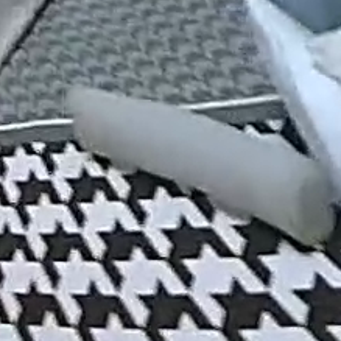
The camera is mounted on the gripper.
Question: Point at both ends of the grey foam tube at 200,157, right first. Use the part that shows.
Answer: 339,210 and 64,98

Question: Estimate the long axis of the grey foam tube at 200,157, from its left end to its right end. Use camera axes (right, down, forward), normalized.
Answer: [0.62, 0.24, -0.75]

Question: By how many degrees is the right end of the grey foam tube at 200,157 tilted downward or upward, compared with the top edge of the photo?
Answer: Downward by 22°

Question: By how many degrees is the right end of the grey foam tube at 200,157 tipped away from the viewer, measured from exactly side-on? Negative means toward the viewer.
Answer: -49

